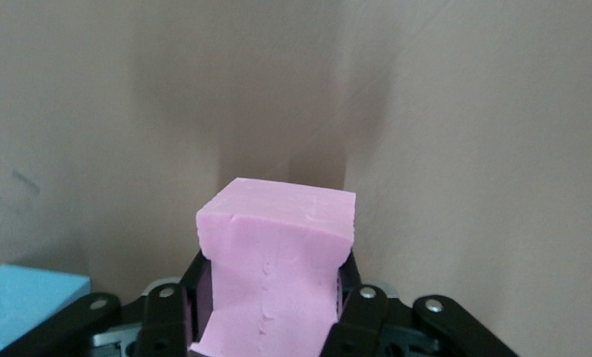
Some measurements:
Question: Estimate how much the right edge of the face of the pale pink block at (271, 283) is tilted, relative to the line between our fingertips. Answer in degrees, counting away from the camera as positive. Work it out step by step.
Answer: Normal (right, down, forward): x=-0.12, y=0.27, z=-0.95
Line between the fingertips: x=1.00, y=-0.02, z=-0.01
Result: -6

